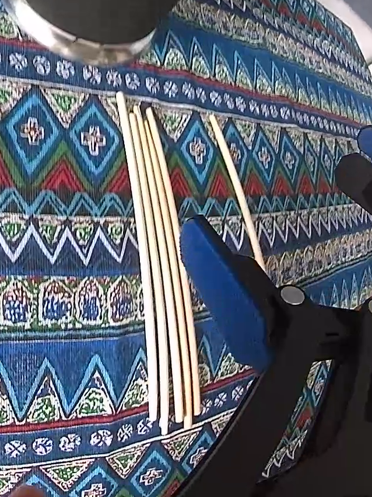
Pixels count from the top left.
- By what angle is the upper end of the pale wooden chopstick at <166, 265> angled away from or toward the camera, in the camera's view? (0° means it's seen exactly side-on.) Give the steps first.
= Ends: upper <137, 106>; lower <178, 422>
Axis, lower to upper (right, down, forward): x=-0.18, y=-0.98, z=-0.05
Result: toward the camera by 6 deg
